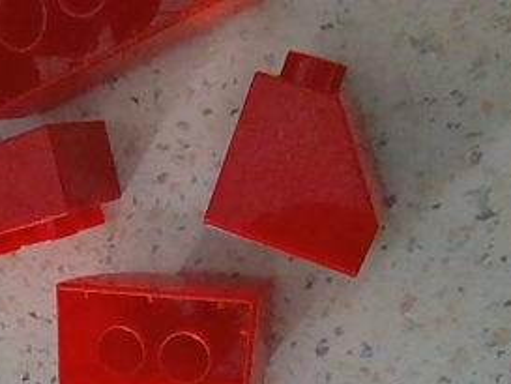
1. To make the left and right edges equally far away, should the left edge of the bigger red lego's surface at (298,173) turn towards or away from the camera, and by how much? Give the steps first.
Normal (right, down, forward): x=-0.18, y=0.05, z=-0.98
Result: turn it 7 degrees towards the camera
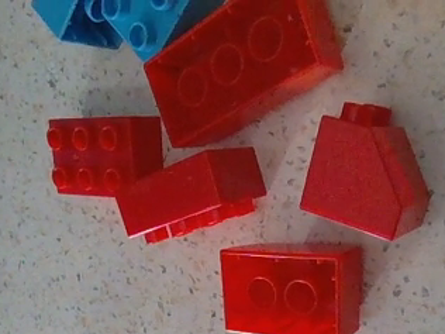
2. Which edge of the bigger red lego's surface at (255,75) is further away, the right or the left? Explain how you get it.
Normal (right, down, forward): x=-0.59, y=0.02, z=-0.81
Result: left
